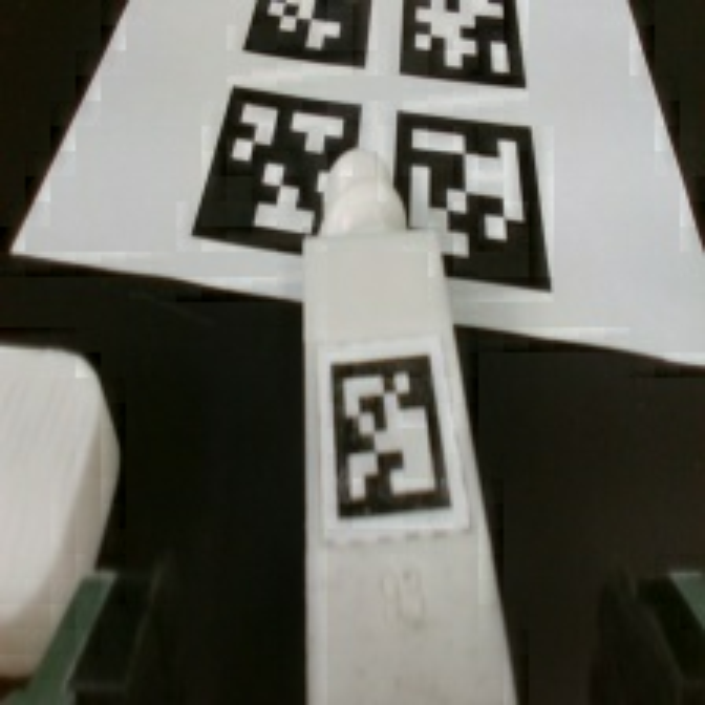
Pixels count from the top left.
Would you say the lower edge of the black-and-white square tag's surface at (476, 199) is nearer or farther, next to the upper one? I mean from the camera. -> Nearer.
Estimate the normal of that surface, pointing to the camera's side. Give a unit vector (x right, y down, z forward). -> x=0.02, y=-0.67, z=-0.74
